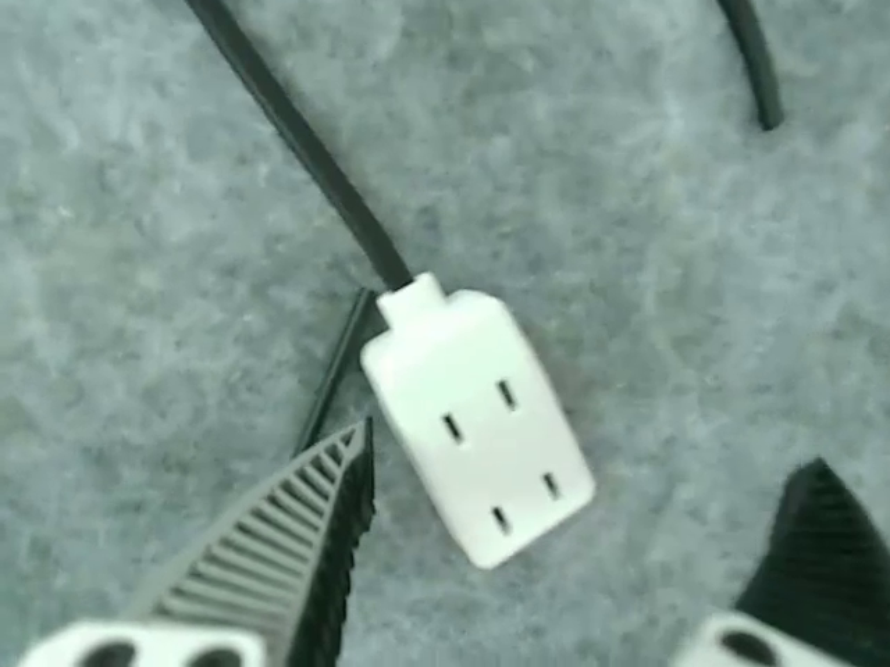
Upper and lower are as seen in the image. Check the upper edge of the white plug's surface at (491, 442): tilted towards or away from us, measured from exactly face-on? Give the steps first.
Normal (right, down, forward): (0.28, 0.17, -0.95)
Result: Towards us
